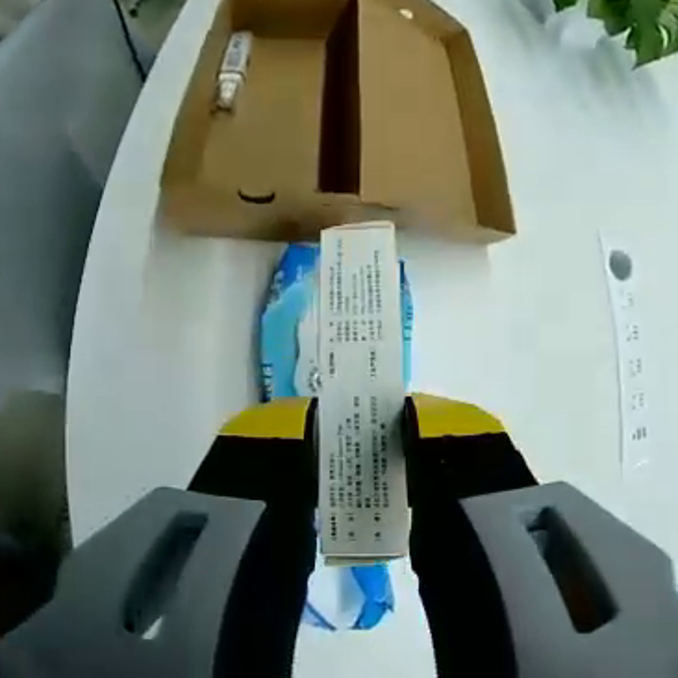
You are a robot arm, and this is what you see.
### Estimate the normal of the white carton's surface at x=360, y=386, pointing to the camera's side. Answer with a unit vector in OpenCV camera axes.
[-0.09, -0.28, -0.95]

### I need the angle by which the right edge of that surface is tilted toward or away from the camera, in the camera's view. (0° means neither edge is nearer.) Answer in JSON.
{"direction": "toward", "degrees": 2}

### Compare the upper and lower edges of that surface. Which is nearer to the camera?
Lower.

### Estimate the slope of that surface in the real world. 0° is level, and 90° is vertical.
14°.

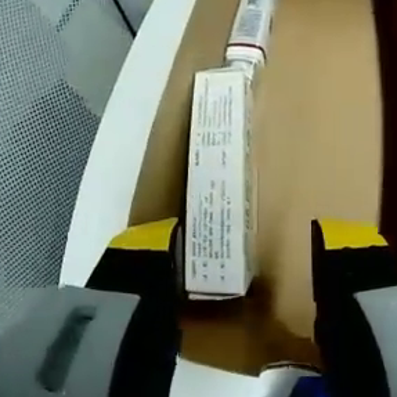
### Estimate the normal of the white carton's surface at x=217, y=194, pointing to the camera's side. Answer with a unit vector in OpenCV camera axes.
[-0.24, -0.12, -0.96]

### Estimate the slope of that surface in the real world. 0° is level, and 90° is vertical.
3°.

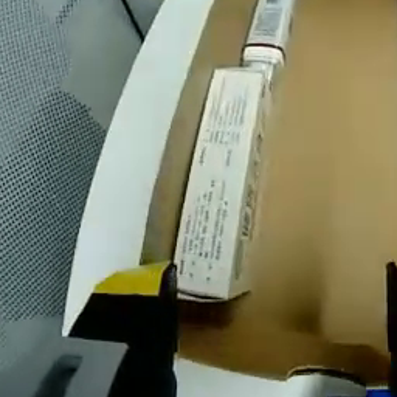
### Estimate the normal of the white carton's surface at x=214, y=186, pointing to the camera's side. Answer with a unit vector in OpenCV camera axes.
[-0.26, -0.21, -0.94]

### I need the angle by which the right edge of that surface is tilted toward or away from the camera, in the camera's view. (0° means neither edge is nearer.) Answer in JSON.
{"direction": "toward", "degrees": 13}

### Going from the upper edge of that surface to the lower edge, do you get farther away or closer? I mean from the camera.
Closer.

